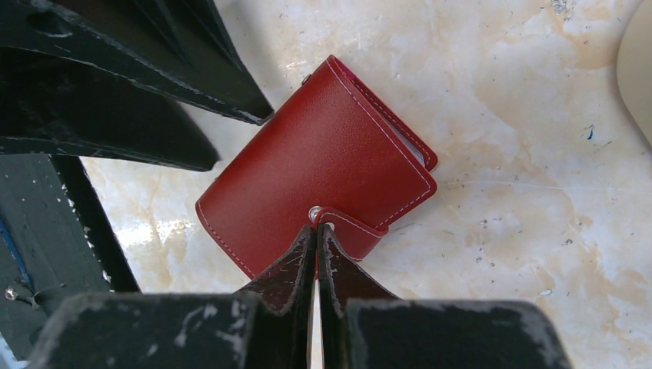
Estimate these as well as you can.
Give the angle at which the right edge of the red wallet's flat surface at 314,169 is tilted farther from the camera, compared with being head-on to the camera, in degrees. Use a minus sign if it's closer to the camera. -14
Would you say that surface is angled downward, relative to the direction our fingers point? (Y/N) N
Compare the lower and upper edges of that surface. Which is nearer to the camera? upper
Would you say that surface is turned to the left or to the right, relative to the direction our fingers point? left
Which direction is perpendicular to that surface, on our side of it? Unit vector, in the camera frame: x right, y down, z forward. (-0.21, 0.23, -0.95)
